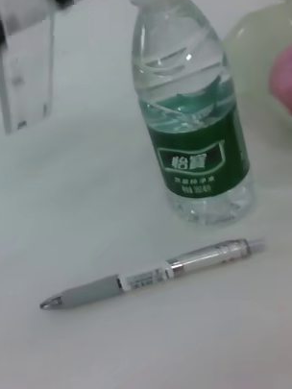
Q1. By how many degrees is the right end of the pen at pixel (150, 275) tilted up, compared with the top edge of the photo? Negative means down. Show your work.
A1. Ends: right (262, 241); left (41, 308)
Result: 17

